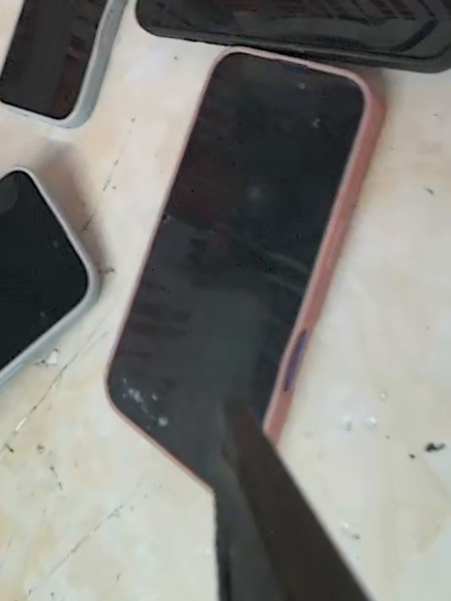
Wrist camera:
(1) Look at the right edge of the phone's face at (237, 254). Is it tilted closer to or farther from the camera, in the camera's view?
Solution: Closer to the camera
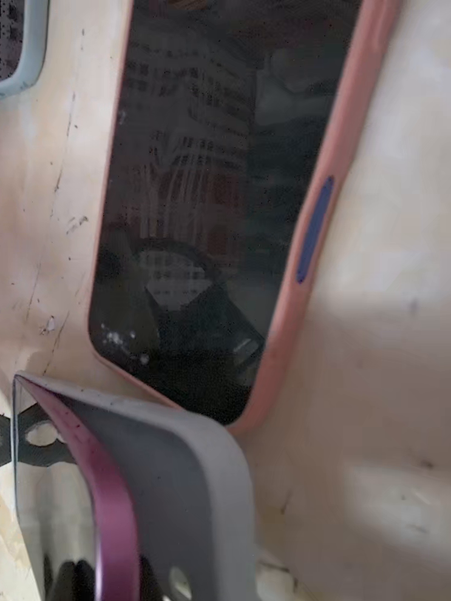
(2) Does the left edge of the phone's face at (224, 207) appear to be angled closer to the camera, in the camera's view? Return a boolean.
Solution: False
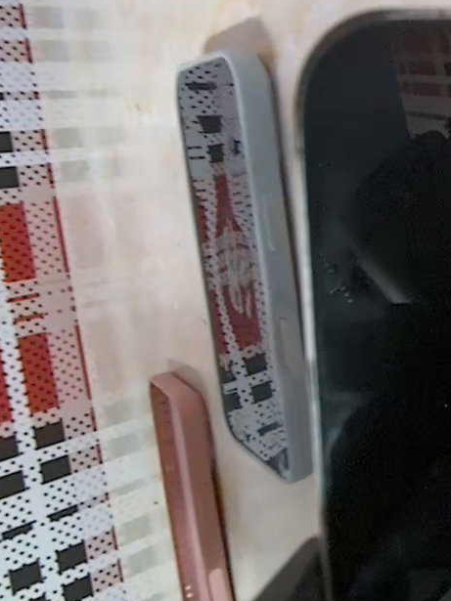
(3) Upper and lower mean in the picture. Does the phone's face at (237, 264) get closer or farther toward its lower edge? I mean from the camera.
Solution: Farther
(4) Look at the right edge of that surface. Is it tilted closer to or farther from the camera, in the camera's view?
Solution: Closer to the camera
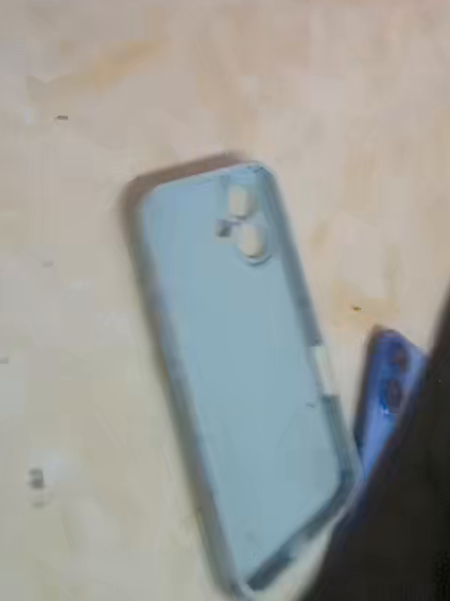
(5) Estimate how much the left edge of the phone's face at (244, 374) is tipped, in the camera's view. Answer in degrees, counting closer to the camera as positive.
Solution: 44
